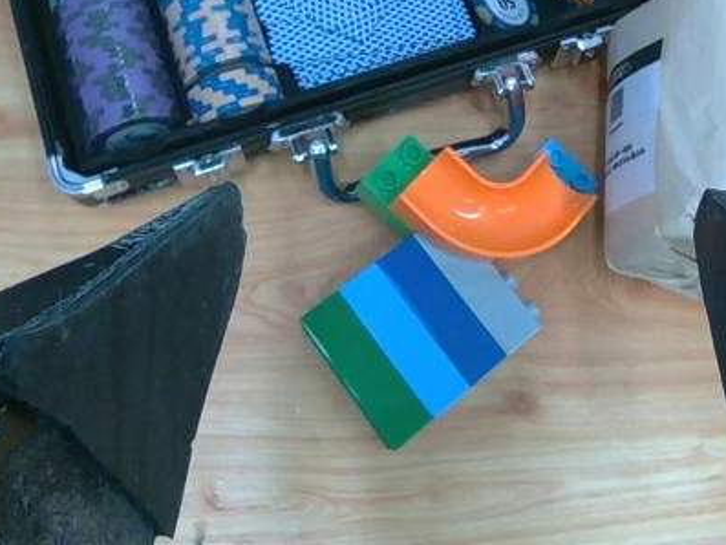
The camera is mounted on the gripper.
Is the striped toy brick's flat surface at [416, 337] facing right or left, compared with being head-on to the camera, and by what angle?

right by 4 deg

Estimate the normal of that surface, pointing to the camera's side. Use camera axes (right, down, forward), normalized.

(0.01, -0.17, -0.99)

